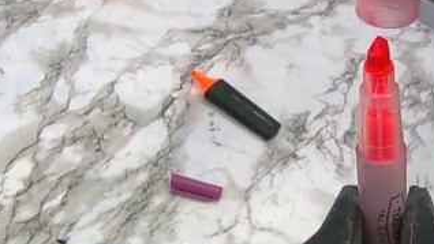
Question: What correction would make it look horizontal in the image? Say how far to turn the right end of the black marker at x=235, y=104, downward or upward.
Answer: Turn it 36° up.

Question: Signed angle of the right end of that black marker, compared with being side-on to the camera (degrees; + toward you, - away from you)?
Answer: 16

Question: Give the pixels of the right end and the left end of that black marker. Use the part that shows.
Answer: x=276, y=134 and x=192, y=72

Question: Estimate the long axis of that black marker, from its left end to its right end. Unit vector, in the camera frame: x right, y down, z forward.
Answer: [0.76, 0.59, -0.28]

